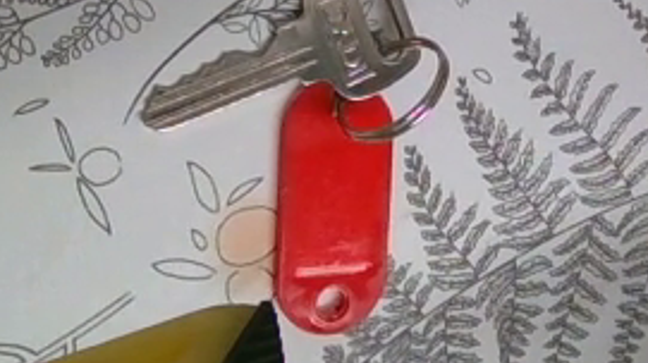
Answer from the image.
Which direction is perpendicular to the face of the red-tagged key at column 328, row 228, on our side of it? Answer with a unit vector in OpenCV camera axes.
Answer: [0.35, 0.21, -0.91]
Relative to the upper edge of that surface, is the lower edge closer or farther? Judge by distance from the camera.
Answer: farther
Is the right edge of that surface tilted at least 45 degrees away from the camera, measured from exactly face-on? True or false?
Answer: false
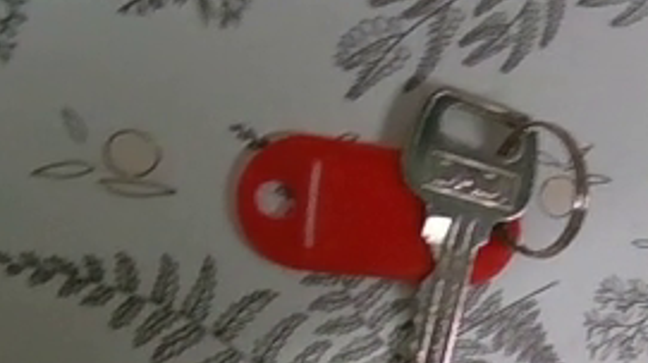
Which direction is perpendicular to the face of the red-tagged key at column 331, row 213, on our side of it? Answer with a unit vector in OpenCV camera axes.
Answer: [0.15, -0.07, -0.99]
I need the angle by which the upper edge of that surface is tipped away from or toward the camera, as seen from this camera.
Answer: away by 2 degrees
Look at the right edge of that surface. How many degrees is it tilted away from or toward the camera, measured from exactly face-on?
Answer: away by 9 degrees
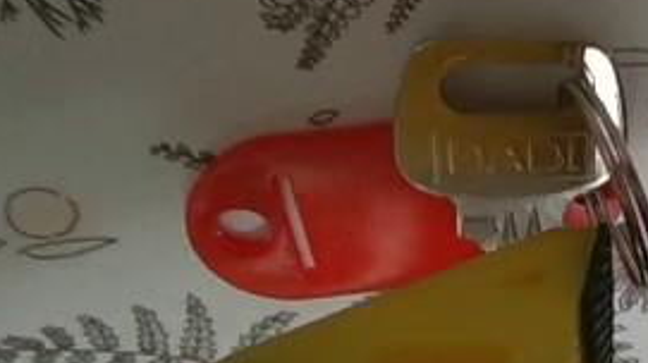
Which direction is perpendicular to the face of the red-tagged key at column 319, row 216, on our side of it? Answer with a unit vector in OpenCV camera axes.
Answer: [-0.24, 0.58, -0.78]
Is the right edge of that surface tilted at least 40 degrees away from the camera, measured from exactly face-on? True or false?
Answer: false
